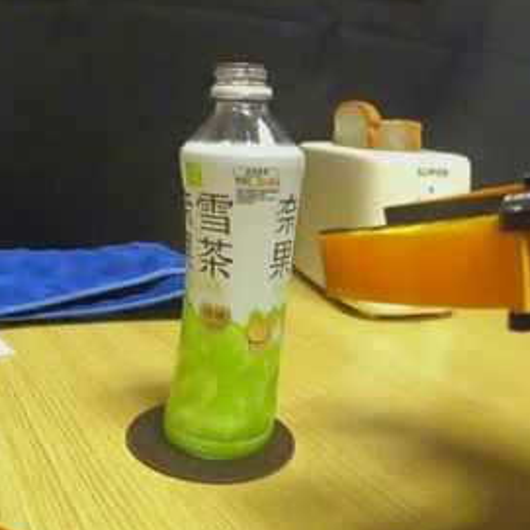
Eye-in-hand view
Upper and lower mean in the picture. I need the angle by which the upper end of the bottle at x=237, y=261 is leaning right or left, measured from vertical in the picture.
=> Right by 3°
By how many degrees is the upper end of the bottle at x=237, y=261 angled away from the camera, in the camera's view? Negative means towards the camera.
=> -20
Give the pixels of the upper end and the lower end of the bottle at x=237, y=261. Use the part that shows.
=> x=235, y=63 and x=211, y=459
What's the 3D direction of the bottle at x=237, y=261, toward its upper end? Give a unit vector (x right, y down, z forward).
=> [0.07, -0.95, -0.31]
